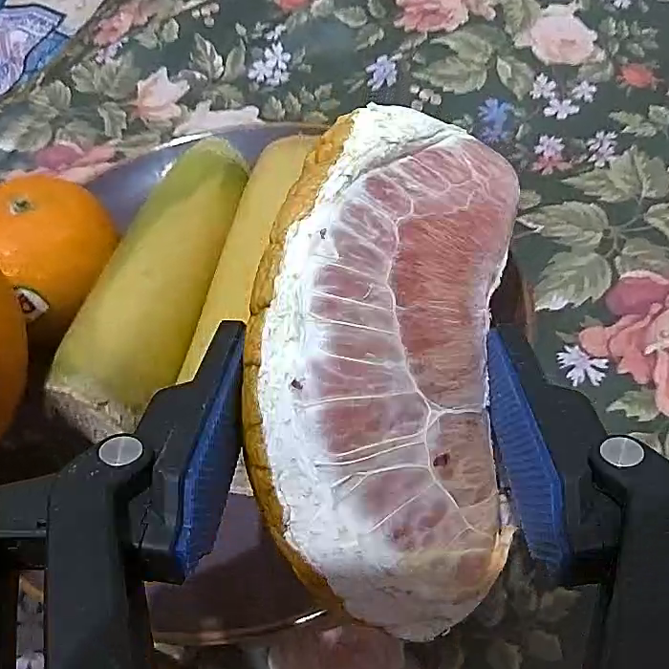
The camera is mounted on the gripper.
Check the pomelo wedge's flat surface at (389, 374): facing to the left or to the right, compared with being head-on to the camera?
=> Right.
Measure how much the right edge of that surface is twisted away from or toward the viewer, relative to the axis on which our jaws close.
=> 22 deg away.
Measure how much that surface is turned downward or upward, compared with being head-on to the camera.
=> 16 deg up.
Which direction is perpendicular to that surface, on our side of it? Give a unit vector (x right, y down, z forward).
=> x=0.33, y=-0.30, z=-0.89
